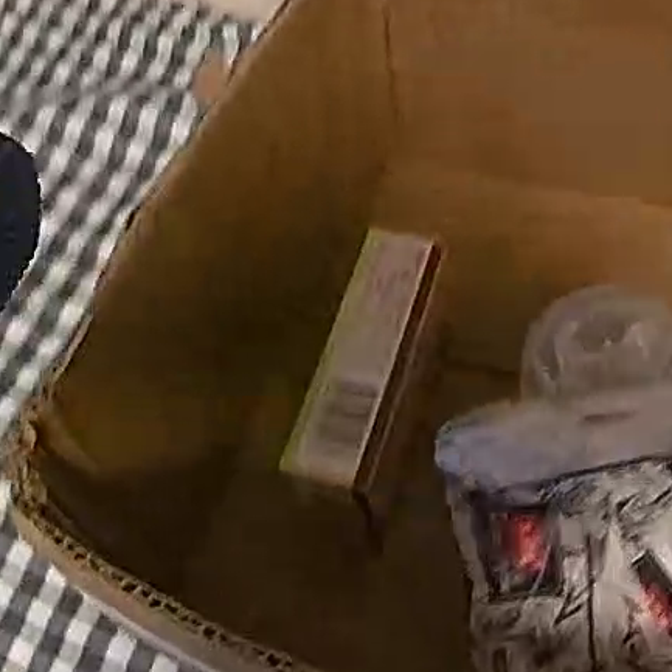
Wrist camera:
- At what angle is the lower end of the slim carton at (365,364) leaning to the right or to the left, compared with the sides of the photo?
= Left by 18 deg.
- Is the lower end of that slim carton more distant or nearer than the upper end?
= Nearer.
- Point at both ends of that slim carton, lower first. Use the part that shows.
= (322,495) and (406,232)
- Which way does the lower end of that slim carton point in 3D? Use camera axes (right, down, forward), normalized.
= [-0.29, 0.86, -0.42]
